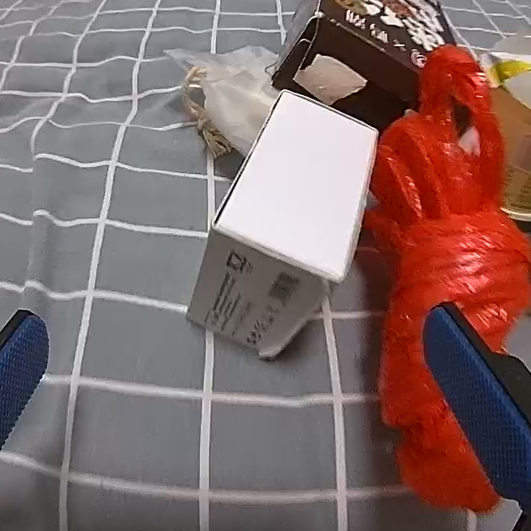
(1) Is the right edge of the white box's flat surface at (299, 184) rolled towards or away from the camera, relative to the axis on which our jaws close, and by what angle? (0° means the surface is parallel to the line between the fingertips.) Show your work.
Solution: Normal (right, down, forward): (0.24, -0.47, -0.85)
Line between the fingertips: (1.00, 0.00, 0.08)
Result: 10 deg away from the camera
